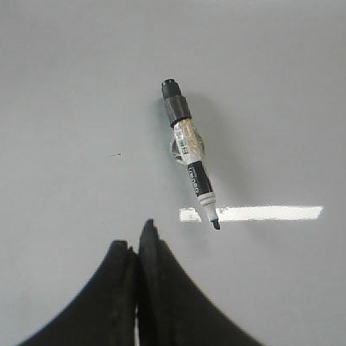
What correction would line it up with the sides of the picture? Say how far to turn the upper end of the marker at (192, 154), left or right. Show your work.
Ends: upper (167, 79); lower (216, 229)
Result: Turn it right by 18 degrees
